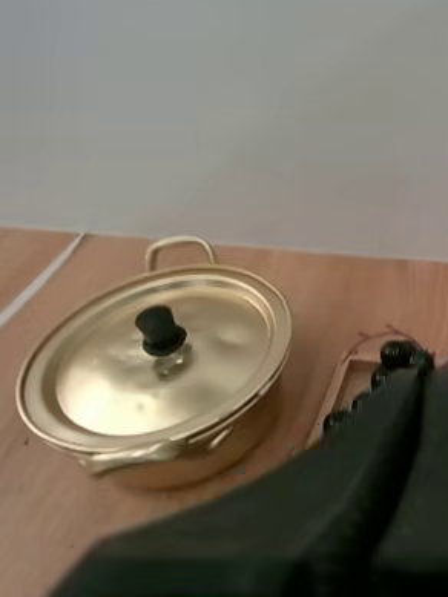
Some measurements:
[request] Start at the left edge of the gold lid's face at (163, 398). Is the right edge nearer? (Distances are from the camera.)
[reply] yes
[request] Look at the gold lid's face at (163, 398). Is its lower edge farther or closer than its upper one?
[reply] closer
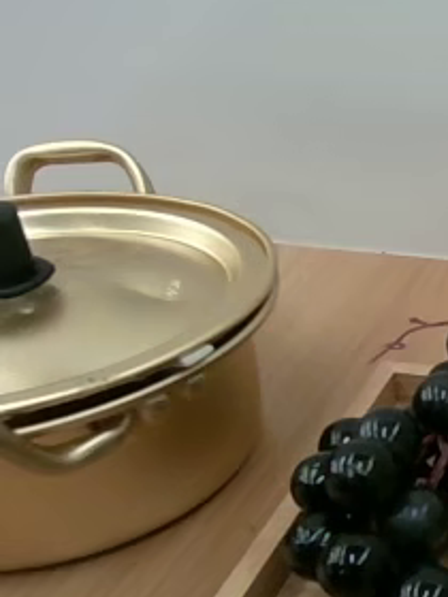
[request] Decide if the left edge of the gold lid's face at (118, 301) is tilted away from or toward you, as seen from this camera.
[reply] away from me
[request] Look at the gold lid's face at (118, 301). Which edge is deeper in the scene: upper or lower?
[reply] the upper edge
